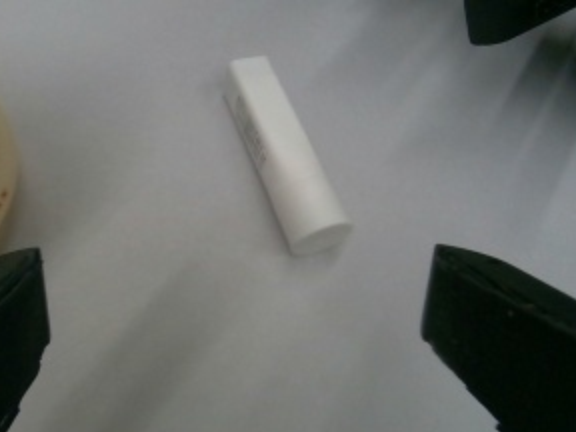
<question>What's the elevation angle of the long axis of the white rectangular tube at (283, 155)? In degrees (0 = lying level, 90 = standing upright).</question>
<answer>2 deg</answer>
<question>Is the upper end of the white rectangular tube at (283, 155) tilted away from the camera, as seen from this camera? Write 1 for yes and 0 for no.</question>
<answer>1</answer>
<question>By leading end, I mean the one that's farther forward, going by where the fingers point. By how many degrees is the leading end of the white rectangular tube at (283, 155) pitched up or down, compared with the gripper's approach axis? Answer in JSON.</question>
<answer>{"direction": "up", "degrees": 47}</answer>
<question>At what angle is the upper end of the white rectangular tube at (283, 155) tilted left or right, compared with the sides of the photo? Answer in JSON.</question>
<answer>{"direction": "left", "degrees": 25}</answer>
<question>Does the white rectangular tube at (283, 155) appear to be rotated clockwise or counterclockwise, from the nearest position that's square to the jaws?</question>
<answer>counterclockwise</answer>
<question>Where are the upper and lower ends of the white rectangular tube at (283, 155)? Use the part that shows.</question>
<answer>(238, 59) and (325, 248)</answer>
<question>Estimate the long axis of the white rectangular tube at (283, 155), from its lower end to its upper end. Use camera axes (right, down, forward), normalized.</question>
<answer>[-0.36, -0.85, 0.39]</answer>
